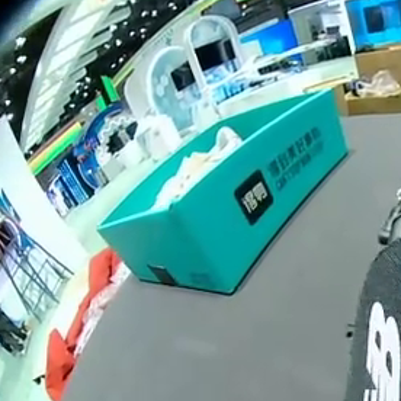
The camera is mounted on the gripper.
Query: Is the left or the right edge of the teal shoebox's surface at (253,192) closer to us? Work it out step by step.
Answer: Normal (right, down, forward): [0.56, -0.06, -0.82]
Result: left
